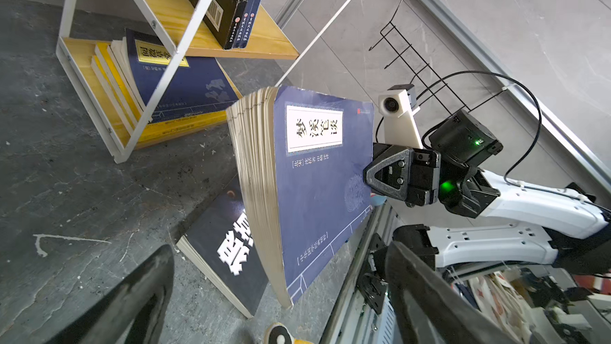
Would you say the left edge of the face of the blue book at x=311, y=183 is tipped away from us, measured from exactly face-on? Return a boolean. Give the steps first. Normal (right, down, forward): (0.81, 0.15, -0.57)
Result: false
